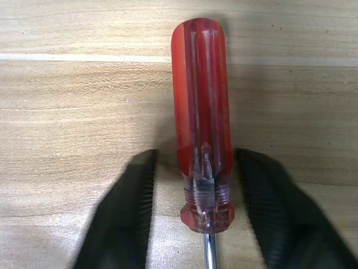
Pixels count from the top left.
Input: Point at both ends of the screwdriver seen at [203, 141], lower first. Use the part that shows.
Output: [208, 268] and [199, 17]
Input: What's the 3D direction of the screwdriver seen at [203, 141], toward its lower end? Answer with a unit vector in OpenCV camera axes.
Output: x=0.04, y=1.00, z=0.05
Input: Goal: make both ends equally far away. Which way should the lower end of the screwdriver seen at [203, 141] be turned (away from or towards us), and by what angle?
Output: Turn it 6 deg towards us
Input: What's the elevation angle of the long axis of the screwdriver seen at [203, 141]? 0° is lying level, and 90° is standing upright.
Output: 2 deg
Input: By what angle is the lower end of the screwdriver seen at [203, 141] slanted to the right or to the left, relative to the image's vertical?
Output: 2 deg right
